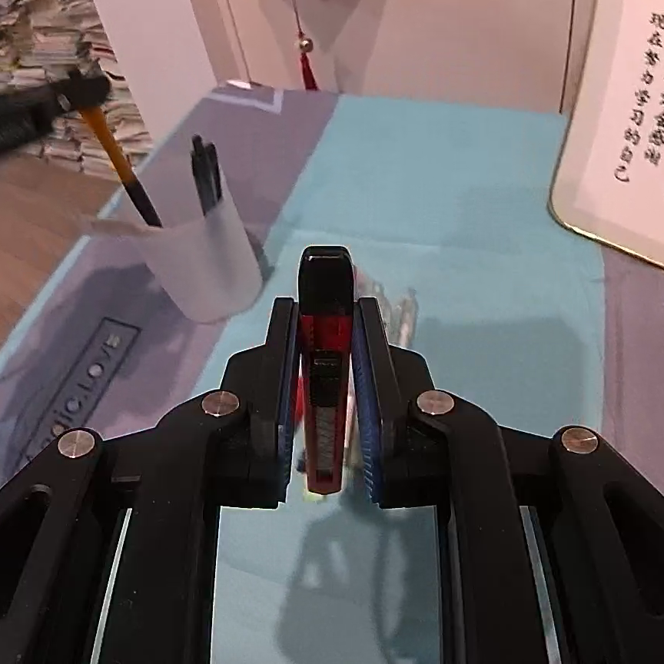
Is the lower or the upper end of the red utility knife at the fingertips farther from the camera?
lower
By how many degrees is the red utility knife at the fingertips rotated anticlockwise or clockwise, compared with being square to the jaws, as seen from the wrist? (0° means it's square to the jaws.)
1 degree anticlockwise
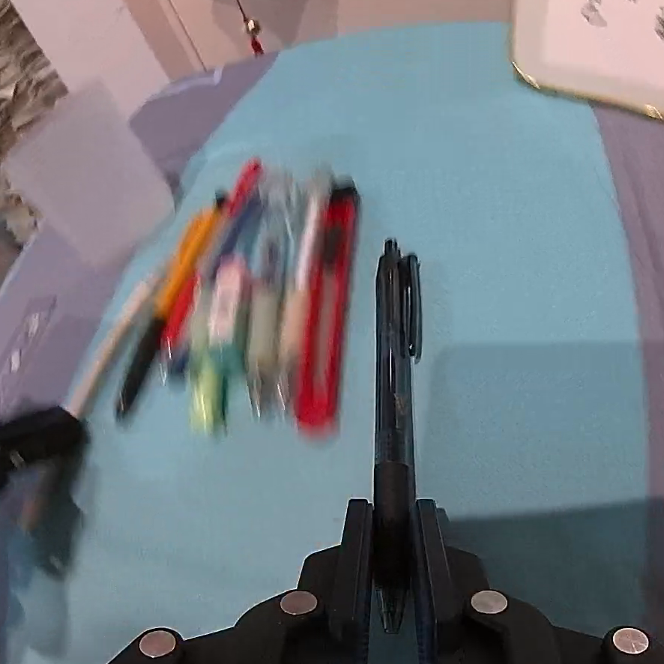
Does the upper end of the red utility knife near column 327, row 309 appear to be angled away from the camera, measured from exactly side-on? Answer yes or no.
yes
